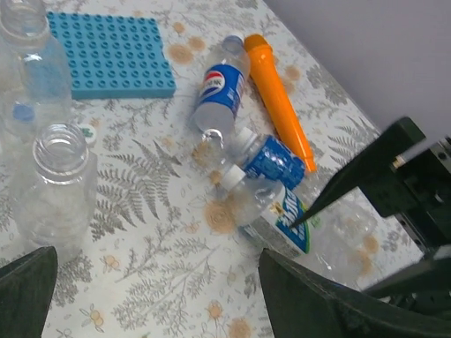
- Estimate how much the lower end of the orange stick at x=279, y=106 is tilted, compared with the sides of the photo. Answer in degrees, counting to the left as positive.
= -25
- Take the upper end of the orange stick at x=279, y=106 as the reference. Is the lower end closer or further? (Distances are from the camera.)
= Closer.
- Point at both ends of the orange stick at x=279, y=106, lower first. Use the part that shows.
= x=310, y=172 and x=247, y=37
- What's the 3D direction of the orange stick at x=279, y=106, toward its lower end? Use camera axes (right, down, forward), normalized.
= [0.37, 0.90, -0.22]
